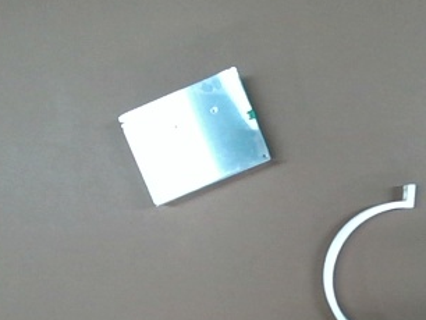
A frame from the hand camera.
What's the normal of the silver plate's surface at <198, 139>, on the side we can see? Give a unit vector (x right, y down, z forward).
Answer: [-0.11, -0.03, -0.99]
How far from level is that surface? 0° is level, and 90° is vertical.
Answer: 1°
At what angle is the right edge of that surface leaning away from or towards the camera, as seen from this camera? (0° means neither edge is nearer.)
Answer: towards by 8°
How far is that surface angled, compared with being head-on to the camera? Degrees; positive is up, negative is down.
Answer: 4
